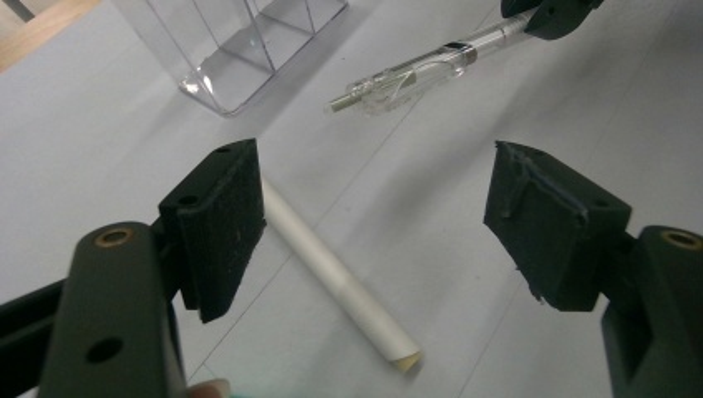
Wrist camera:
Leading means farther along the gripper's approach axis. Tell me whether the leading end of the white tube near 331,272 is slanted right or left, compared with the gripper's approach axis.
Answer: left
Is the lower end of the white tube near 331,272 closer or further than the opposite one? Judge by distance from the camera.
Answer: closer
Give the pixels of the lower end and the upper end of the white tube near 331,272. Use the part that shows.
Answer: 414,365 and 254,185
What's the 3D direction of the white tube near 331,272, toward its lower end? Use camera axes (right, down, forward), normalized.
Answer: [0.65, 0.61, -0.45]
